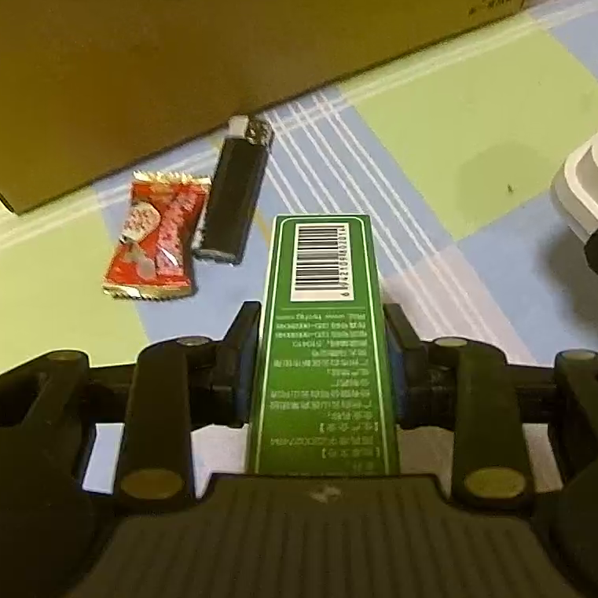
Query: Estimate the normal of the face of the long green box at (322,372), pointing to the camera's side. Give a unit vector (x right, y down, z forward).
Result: x=-0.06, y=-0.76, z=-0.64
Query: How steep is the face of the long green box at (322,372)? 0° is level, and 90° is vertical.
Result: 29°.
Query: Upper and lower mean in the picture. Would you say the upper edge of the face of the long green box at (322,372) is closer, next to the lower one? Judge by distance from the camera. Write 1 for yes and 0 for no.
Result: 0
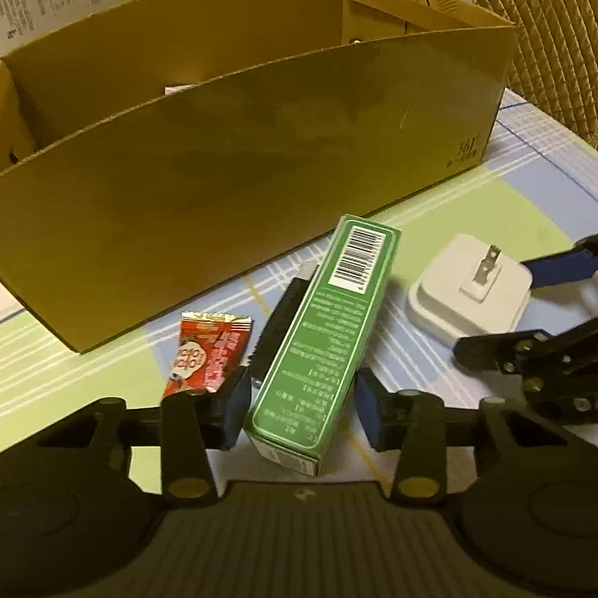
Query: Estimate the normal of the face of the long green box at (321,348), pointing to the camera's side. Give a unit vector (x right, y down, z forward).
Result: x=0.01, y=-0.52, z=-0.85
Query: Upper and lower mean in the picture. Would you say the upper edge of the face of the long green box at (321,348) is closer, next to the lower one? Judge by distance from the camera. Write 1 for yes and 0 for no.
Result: 0
